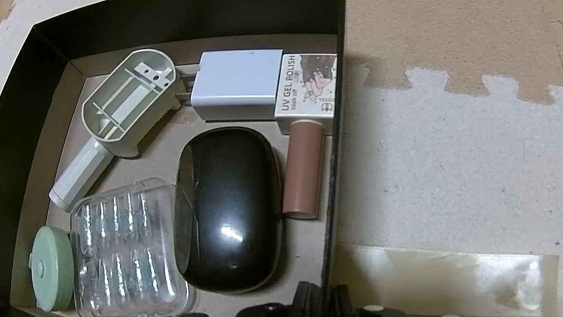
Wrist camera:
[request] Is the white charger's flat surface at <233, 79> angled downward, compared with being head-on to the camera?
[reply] No.
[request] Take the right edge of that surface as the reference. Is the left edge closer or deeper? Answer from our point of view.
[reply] Deeper.
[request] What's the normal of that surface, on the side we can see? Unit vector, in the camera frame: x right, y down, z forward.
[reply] (-0.15, -0.34, -0.93)
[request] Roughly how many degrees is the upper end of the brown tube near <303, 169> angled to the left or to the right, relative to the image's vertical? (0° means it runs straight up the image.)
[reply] 4 degrees right.
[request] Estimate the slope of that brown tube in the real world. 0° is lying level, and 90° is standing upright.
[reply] 1 degree.
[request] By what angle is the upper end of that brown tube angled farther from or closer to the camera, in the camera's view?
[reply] 18 degrees farther.
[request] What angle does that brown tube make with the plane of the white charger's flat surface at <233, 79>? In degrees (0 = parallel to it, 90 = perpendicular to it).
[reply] 0 degrees.
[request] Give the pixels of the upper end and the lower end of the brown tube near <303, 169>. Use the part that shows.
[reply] <307, 119> and <300, 218>
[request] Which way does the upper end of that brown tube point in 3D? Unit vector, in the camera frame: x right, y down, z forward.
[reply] (0.08, -0.94, 0.33)
